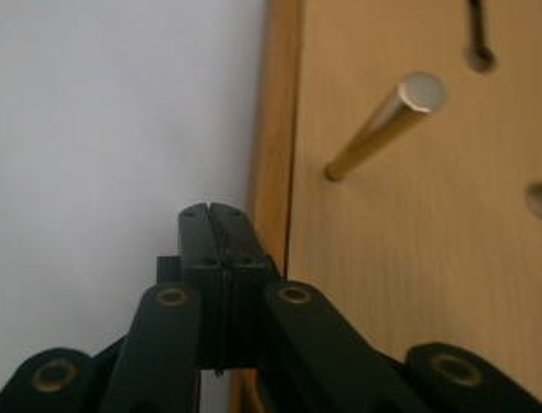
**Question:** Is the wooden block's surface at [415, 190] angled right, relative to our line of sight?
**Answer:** Yes.

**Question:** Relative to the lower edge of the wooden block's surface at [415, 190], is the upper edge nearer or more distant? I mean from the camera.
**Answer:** More distant.

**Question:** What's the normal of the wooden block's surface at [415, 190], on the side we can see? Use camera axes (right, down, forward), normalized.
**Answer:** x=0.27, y=-0.23, z=-0.94

